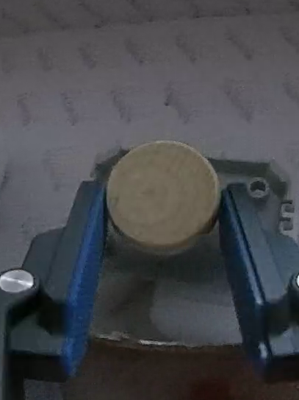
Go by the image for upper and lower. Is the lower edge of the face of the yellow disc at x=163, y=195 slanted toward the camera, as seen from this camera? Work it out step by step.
Normal (right, down, forward): (-0.03, -0.33, -0.95)
Result: yes
